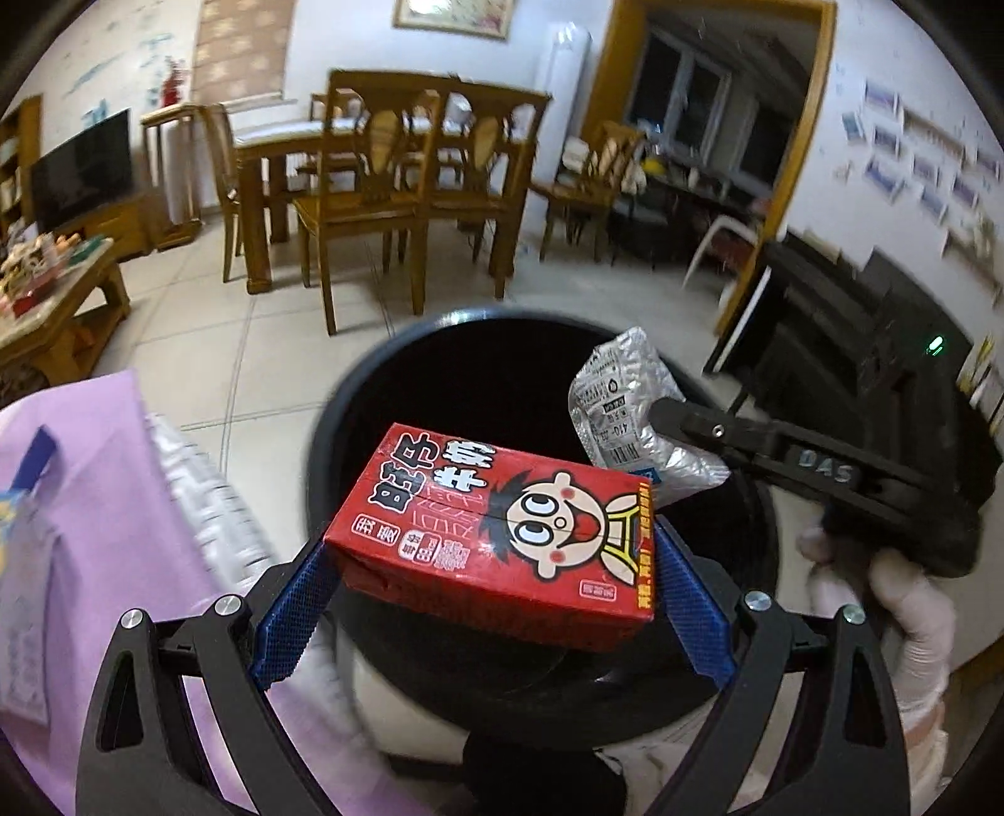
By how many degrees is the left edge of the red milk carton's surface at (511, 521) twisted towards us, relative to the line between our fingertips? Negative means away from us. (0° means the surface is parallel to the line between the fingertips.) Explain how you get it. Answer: Normal (right, down, forward): x=0.09, y=-0.78, z=-0.62
Line between the fingertips: x=1.00, y=0.01, z=0.04
Result: 4
